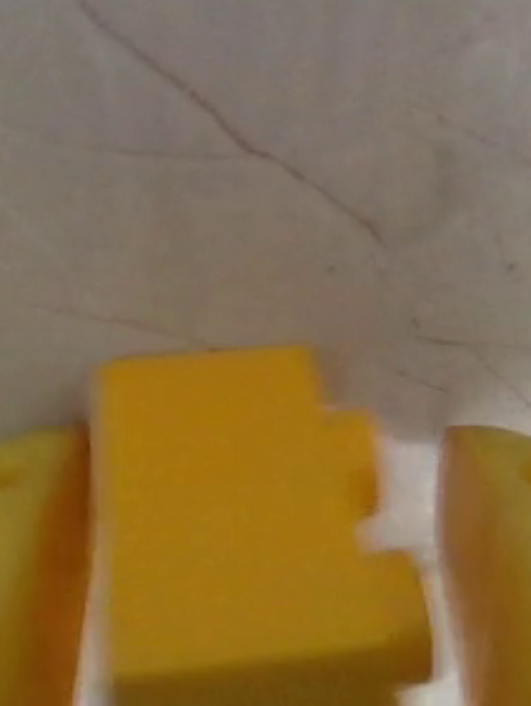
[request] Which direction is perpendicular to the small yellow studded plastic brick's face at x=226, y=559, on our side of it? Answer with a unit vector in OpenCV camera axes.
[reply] [0.00, -0.72, -0.69]
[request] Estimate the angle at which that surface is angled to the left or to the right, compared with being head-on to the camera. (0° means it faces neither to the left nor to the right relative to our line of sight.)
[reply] Left by 1 degree.
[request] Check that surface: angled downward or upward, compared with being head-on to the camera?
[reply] Up.
